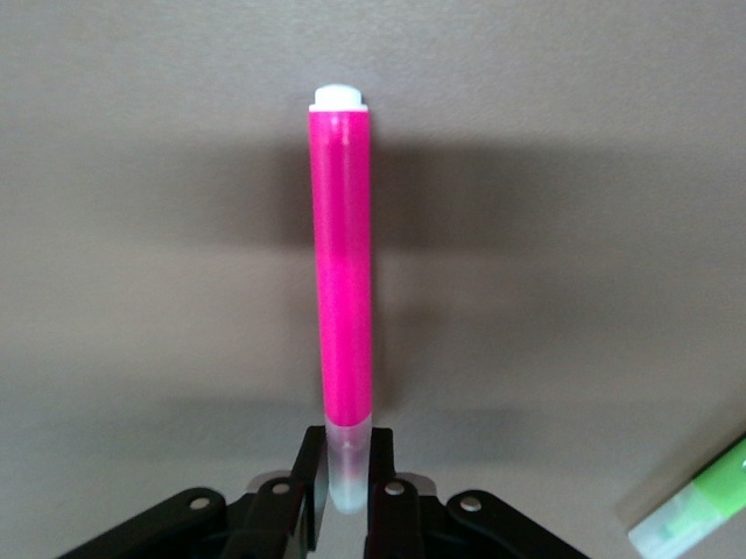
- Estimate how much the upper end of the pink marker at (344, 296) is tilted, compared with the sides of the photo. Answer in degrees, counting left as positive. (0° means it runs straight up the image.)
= 1
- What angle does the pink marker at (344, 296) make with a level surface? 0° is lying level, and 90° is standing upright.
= 4 degrees
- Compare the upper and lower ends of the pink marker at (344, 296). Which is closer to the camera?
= Upper
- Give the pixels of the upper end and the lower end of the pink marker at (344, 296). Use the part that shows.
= (340, 85) and (350, 512)
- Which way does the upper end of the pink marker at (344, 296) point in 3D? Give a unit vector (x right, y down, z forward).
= (0.00, -0.95, -0.32)
